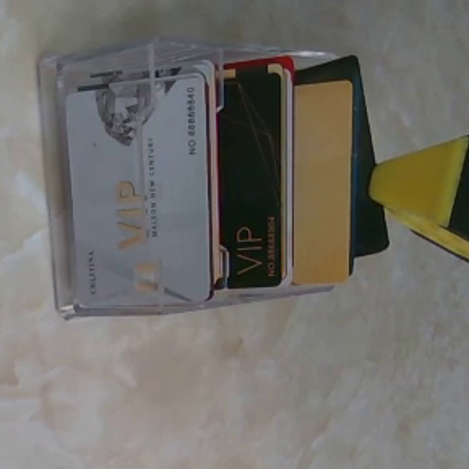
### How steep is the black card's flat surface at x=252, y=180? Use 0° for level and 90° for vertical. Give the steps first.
Normal (right, down, forward): [0.26, 0.05, -0.97]
Up: [0.80, -0.03, -0.61]
Result: 38 deg

